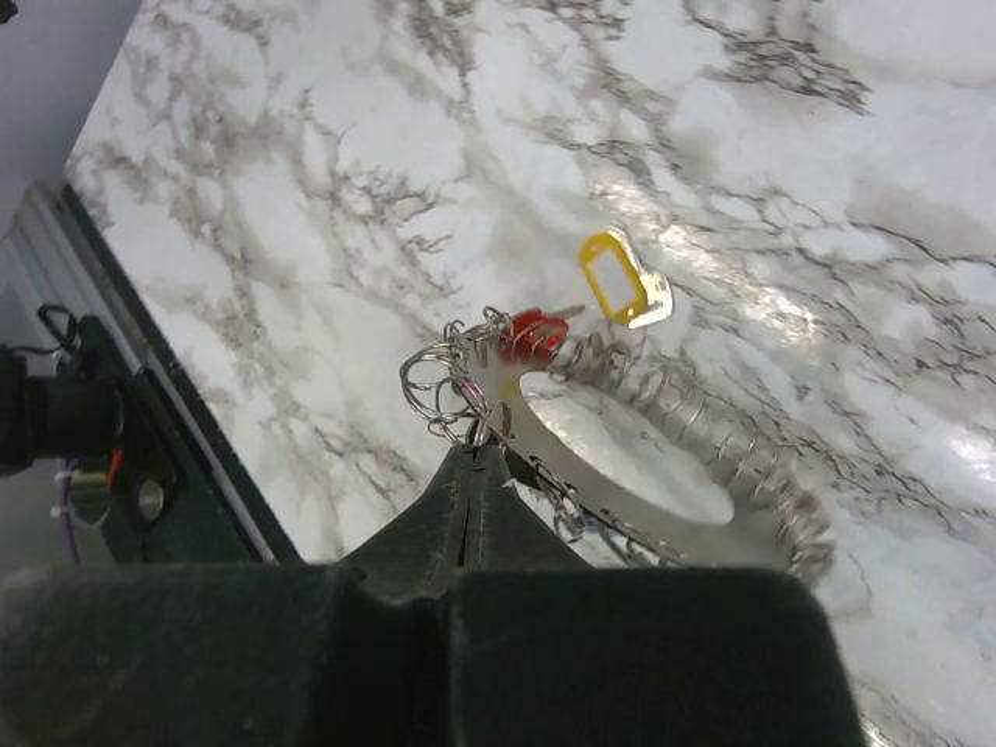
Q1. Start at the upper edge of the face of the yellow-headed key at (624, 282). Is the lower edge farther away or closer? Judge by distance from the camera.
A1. Closer.

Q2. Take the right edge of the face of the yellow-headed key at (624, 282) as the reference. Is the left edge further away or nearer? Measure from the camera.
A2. Further away.

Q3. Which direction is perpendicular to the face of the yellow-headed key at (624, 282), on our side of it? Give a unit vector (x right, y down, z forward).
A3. (-0.49, -0.08, -0.87)

